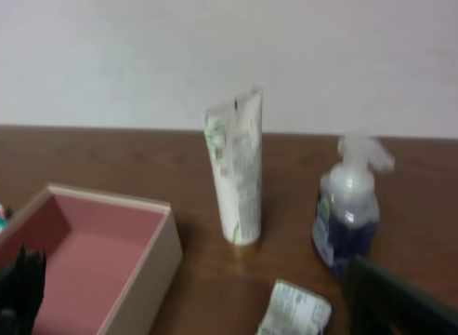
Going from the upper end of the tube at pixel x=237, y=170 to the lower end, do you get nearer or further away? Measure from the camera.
further away
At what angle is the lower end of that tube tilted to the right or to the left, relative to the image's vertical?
right by 4 degrees
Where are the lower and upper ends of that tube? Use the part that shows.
x=244, y=250 and x=231, y=91
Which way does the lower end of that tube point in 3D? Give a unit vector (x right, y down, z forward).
[0.08, 0.83, 0.55]
